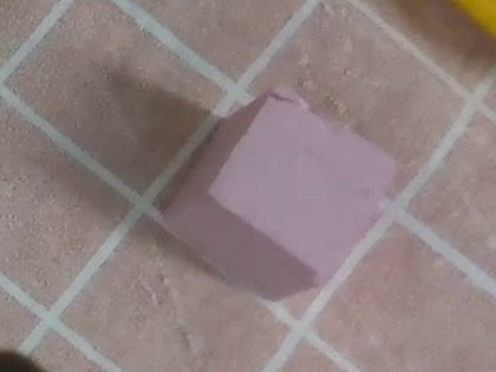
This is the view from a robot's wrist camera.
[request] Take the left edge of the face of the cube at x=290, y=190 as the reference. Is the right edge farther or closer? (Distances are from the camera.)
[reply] Farther
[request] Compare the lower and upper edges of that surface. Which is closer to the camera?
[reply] Lower
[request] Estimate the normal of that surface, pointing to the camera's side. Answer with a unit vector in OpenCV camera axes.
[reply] [0.34, -0.23, -0.91]
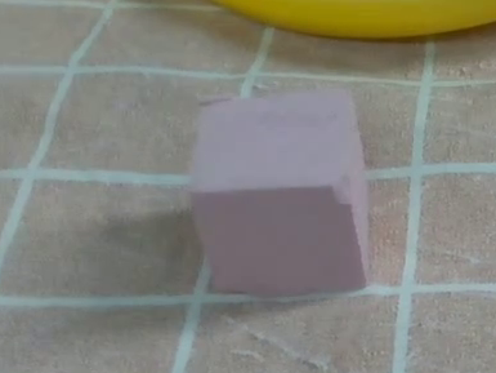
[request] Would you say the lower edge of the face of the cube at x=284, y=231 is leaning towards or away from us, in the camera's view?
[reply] Away
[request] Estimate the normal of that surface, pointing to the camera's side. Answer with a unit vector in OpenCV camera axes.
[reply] [-0.12, 0.66, -0.74]
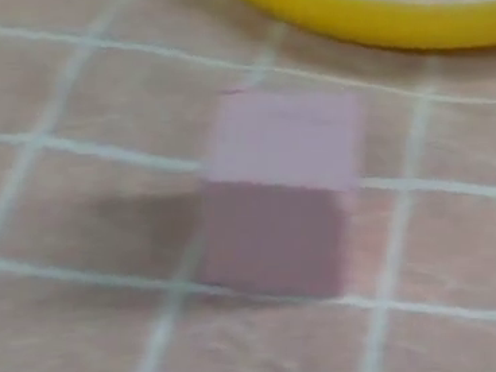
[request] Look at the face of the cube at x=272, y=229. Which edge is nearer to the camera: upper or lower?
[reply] Upper
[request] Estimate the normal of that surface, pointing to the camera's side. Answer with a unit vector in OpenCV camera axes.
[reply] [-0.16, 0.65, -0.74]
